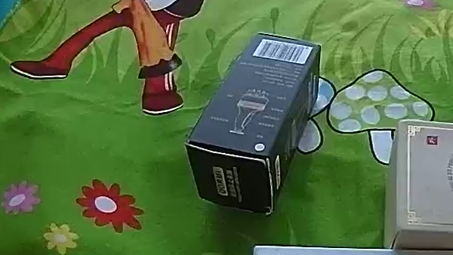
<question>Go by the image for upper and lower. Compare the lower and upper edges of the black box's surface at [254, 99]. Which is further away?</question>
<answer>upper</answer>
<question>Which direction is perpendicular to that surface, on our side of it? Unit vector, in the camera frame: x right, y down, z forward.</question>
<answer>x=-0.12, y=-0.70, z=-0.70</answer>
